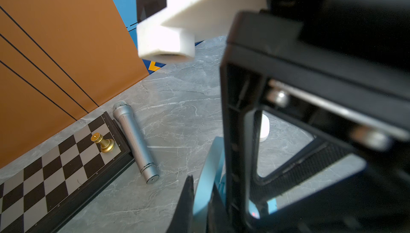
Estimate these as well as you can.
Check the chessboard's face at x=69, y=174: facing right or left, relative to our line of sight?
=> Left.
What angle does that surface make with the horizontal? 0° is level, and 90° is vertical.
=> 1 deg.
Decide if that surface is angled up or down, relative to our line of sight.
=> Up.
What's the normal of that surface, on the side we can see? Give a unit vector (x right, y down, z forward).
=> x=-0.13, y=-0.58, z=-0.81
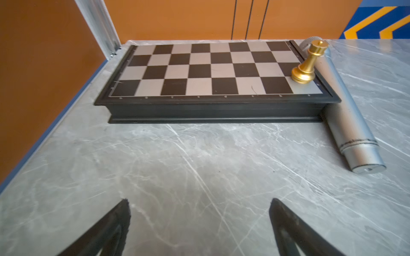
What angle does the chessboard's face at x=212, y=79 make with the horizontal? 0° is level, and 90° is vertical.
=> 1 deg.
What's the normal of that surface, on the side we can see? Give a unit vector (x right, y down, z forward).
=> x=-0.01, y=-0.60, z=-0.80
